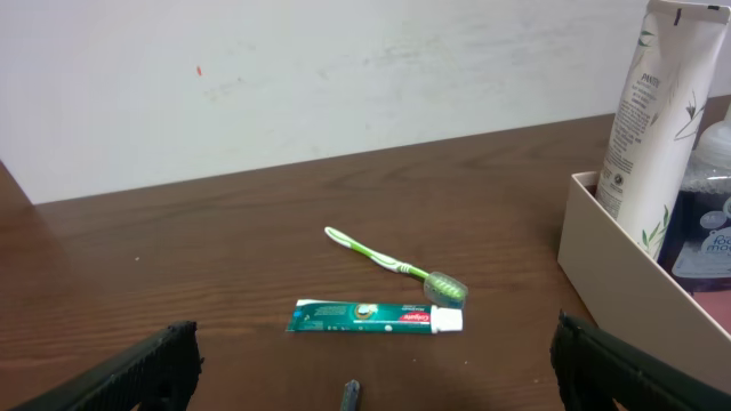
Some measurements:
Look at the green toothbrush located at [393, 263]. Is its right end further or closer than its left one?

closer

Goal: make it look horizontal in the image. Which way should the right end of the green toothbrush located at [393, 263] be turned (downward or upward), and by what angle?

turn it 26° up

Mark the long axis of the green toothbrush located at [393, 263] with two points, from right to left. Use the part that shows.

[465, 299] and [324, 230]

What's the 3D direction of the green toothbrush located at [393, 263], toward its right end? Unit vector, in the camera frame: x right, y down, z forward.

[0.65, 0.23, -0.73]

